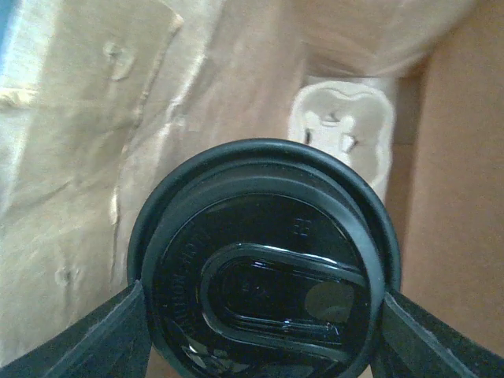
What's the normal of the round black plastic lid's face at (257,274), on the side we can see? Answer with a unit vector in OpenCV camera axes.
[-0.03, 0.14, -0.99]

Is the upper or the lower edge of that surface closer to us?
the upper edge

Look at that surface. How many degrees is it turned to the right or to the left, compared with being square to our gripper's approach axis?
1° to the left

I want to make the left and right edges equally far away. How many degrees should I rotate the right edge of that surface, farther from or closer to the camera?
turn it 1° farther from the camera

